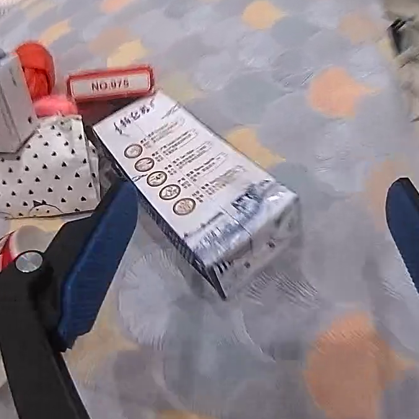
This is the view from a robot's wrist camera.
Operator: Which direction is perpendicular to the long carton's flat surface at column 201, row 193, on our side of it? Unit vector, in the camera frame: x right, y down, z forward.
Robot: (-0.25, -0.58, -0.78)
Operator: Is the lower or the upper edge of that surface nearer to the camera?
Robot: Lower.
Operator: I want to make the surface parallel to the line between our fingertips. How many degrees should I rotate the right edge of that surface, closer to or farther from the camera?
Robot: Turn it farther from the camera by 9°.
